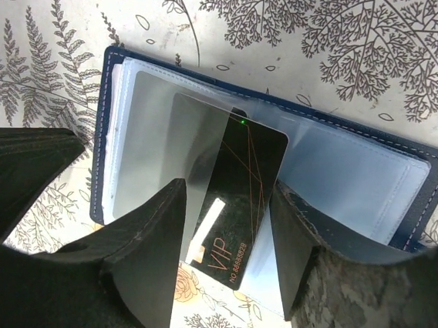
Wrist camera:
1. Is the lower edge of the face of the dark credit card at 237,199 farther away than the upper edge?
yes
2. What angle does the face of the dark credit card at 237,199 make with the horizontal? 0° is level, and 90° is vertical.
4°
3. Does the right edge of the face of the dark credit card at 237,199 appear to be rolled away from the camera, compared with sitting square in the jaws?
no
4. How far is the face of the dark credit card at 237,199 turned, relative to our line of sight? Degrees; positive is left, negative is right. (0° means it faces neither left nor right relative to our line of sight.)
21
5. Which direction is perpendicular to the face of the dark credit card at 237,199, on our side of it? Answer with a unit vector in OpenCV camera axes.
(-0.38, 0.29, -0.88)
